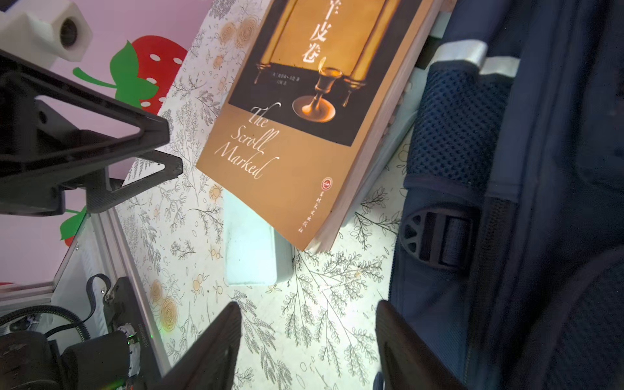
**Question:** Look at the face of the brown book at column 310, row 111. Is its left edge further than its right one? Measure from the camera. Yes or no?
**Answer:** yes

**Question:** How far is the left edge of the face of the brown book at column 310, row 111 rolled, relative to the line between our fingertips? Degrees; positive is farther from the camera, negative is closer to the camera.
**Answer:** 29

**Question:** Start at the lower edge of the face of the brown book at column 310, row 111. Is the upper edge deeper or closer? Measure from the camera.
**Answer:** deeper

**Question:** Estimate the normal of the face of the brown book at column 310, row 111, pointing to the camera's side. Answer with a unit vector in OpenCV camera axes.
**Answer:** [-0.47, -0.22, -0.86]

